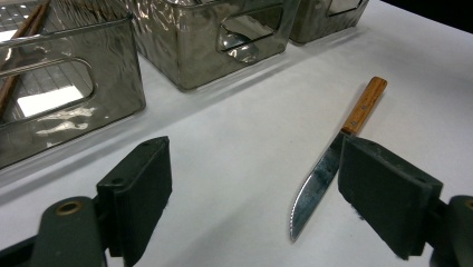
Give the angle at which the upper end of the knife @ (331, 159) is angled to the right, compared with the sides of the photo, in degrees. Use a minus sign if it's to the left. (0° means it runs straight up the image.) 31
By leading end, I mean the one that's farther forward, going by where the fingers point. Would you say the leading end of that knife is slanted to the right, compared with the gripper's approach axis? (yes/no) Yes
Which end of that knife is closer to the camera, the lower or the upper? The lower end
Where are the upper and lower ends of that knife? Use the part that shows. (379, 77) and (285, 235)
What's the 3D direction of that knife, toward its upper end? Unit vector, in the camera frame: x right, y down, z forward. [0.60, -0.60, 0.53]
